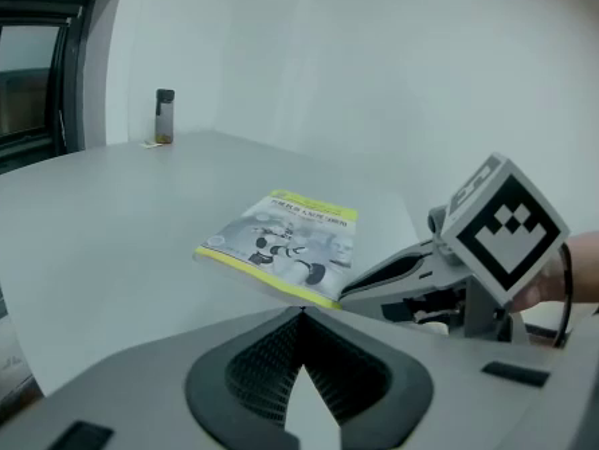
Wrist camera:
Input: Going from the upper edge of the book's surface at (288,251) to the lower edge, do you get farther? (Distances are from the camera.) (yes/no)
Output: No
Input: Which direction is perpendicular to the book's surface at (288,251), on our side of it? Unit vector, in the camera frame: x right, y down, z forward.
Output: (0.18, -0.84, -0.51)
